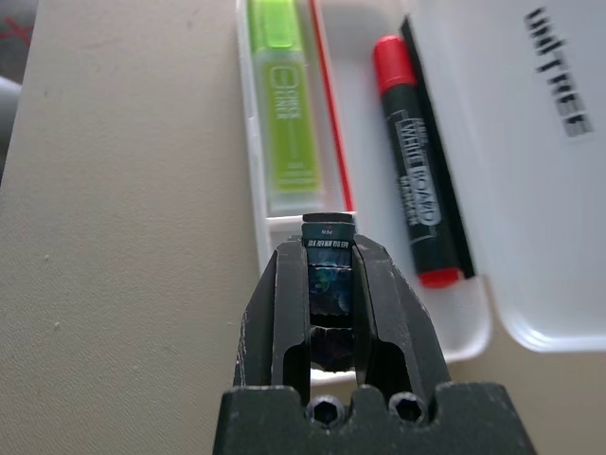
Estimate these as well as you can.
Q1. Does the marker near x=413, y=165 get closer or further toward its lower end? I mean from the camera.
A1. Closer.

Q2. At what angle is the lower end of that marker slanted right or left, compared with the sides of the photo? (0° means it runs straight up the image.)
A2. 12 degrees right.

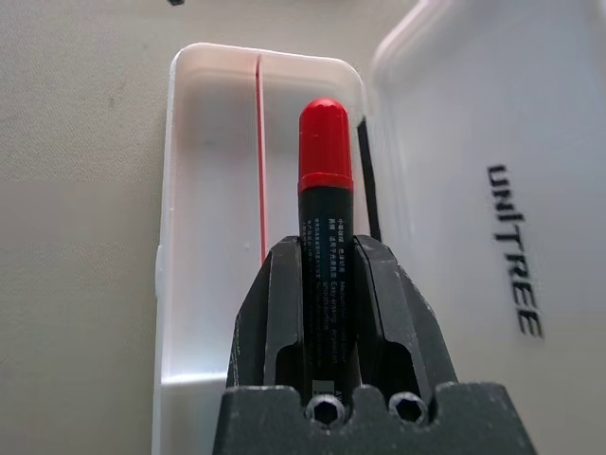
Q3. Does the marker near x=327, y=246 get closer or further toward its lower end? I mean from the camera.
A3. Closer.

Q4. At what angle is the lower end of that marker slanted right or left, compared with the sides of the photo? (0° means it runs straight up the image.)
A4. 1 degree right.

